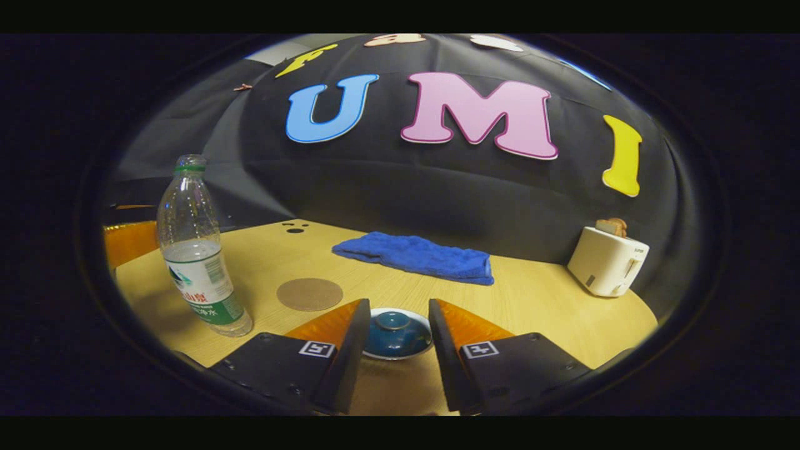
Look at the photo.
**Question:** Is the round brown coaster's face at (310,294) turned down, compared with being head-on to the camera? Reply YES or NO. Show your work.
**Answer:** Normal (right, down, forward): x=0.09, y=-0.97, z=-0.21
Result: NO

